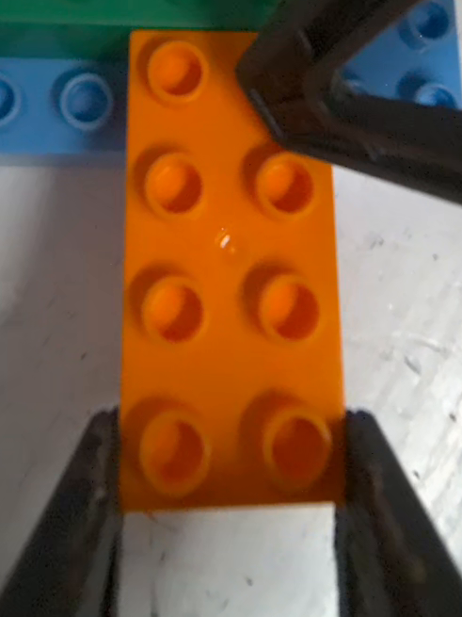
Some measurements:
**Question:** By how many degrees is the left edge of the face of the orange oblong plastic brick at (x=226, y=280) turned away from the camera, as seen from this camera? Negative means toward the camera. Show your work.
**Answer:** Normal (right, down, forward): [0.12, 0.04, -0.99]
Result: -7

